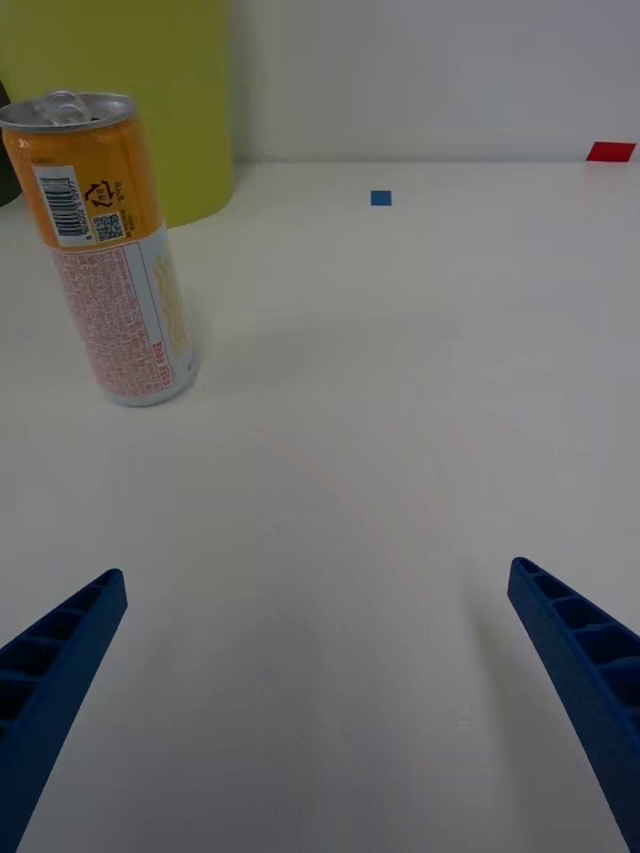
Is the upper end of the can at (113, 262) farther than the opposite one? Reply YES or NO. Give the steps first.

Ends: upper (59, 91); lower (158, 402)
Axis, lower to upper (right, down, forward): (-0.02, -0.70, -0.72)
Result: NO

